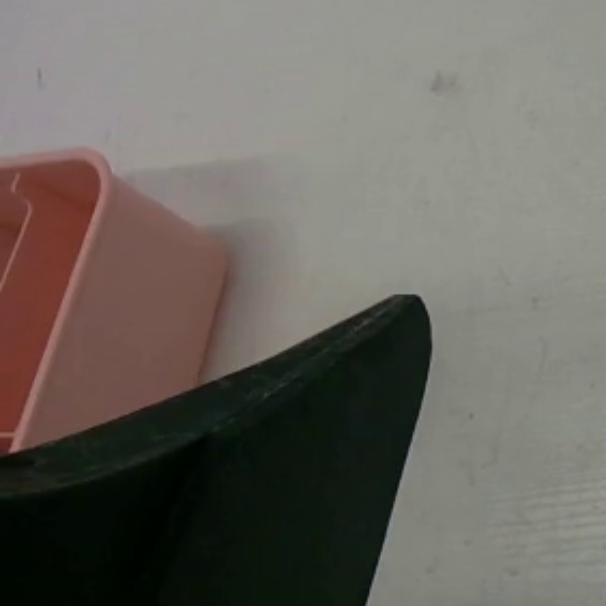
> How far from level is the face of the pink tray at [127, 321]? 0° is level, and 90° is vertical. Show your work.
Normal (right, down, forward): x=0.83, y=0.00, z=-0.55
Up: x=-0.61, y=-0.32, z=-0.73
Result: 84 degrees
